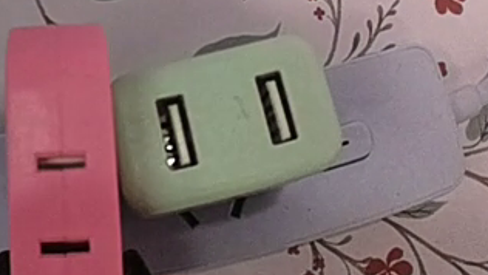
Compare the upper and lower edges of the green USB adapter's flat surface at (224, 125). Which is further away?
The upper edge

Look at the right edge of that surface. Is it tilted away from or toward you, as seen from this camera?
Away from me

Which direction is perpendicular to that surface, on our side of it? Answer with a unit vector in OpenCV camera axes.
(0.22, -0.15, -0.96)

